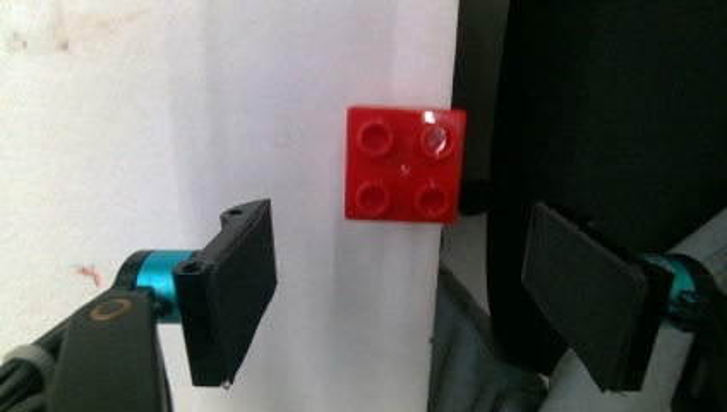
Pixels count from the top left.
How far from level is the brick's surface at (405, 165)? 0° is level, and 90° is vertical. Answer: 3 degrees
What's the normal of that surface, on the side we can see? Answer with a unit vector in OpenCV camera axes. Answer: x=-0.02, y=0.24, z=-0.97
